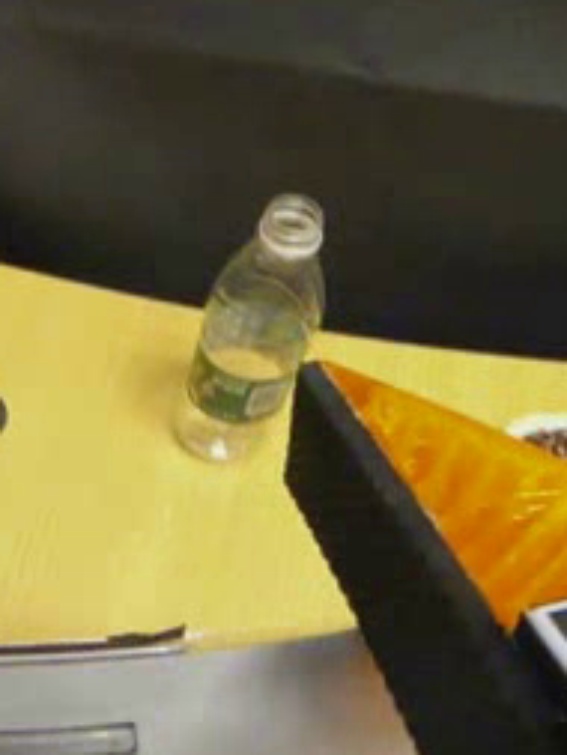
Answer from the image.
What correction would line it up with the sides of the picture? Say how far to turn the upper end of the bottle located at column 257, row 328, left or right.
turn it left by 19°
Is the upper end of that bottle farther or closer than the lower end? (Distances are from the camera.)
closer
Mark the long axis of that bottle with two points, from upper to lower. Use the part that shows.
column 300, row 195 and column 209, row 459
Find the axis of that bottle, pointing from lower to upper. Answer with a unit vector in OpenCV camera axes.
x=0.23, y=-0.70, z=-0.68
